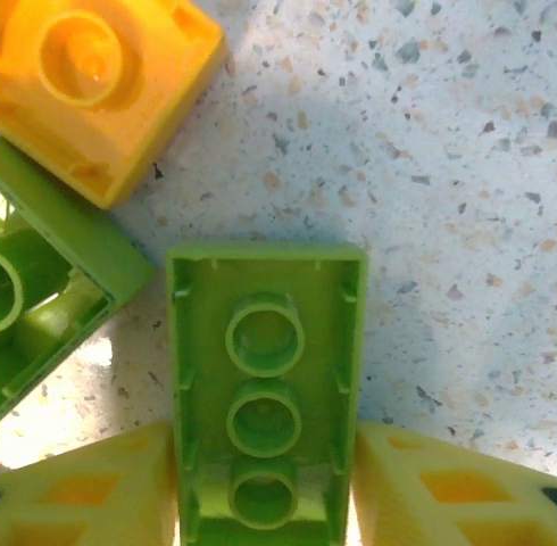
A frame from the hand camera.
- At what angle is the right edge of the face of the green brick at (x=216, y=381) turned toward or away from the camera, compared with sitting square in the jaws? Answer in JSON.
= {"direction": "toward", "degrees": 1}
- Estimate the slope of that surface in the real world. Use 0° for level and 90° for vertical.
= 1 deg
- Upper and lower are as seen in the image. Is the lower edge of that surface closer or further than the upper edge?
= Further
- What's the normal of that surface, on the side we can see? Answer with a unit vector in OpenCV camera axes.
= x=0.02, y=0.22, z=-0.97
